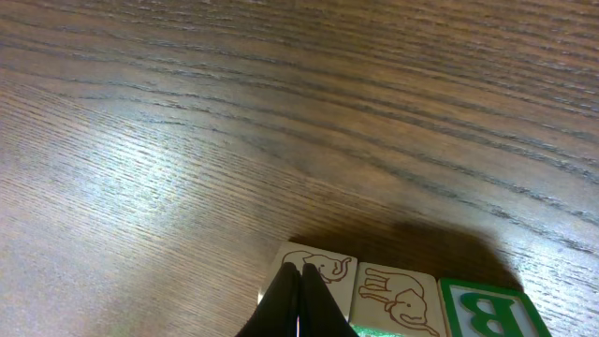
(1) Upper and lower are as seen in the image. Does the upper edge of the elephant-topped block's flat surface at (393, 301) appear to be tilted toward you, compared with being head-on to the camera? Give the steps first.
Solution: Normal (right, down, forward): (0.00, -0.91, -0.42)
Result: No.
